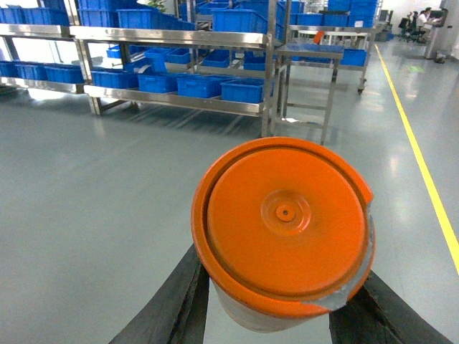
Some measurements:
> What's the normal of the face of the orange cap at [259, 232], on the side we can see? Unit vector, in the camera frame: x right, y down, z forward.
(-0.02, -0.26, -0.97)
